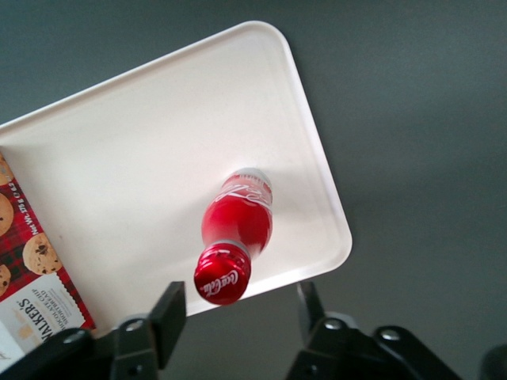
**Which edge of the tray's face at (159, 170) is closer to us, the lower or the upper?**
Upper.

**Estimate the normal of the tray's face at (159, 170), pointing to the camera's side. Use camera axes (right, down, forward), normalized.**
x=-0.02, y=0.21, z=-0.98

